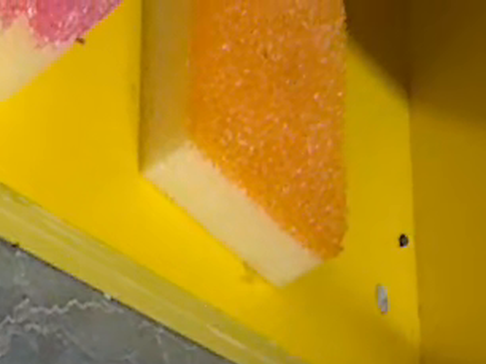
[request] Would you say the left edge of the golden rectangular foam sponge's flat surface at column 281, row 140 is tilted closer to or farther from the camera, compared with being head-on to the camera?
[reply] Closer to the camera
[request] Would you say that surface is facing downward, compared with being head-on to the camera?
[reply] No
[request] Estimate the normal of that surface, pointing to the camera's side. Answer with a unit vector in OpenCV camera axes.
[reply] (0.83, -0.37, -0.42)
